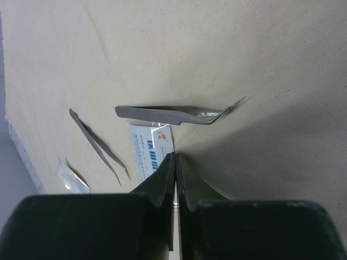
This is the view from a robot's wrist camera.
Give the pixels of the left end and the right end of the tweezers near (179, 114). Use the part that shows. (115, 114) and (243, 115)
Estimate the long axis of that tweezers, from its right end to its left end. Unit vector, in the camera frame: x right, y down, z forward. x=-0.72, y=-0.05, z=0.70
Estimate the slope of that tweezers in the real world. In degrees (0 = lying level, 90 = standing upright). 0°
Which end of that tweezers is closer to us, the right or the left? right
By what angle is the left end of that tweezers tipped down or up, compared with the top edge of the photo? 0°
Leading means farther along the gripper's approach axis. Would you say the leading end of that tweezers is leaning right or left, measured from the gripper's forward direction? left
